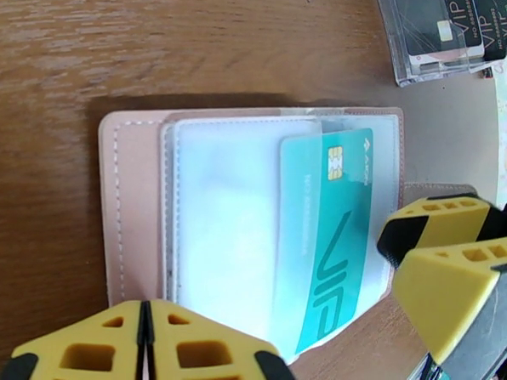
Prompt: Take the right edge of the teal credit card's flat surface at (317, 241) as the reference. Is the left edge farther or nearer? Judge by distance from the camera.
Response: Nearer

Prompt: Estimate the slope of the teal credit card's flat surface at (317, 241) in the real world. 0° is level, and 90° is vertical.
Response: 2 deg

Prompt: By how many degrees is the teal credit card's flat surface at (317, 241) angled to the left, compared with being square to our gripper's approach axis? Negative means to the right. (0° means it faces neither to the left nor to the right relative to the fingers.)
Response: -25

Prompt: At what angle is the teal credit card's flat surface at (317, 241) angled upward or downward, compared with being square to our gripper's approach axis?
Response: 30 deg up

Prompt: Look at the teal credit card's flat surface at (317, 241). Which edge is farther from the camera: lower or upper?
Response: Lower

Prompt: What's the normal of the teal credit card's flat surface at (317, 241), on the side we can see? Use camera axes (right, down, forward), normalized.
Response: [0.62, 0.11, -0.78]

